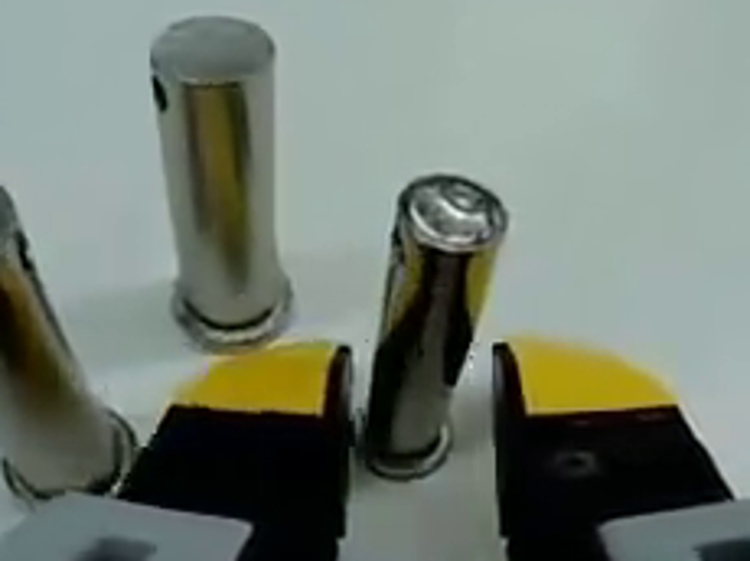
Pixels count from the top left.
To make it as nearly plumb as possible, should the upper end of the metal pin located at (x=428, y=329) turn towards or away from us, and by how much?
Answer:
turn it 4 deg towards us
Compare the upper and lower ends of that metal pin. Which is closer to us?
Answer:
upper
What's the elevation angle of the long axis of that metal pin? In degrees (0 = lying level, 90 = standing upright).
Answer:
86 deg
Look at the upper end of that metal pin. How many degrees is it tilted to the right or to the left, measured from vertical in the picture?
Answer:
13 deg right
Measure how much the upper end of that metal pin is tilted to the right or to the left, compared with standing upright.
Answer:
0 deg
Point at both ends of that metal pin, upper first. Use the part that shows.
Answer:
(x=460, y=177) and (x=393, y=478)
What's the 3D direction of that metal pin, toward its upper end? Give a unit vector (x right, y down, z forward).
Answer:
[0.09, -0.68, -0.73]
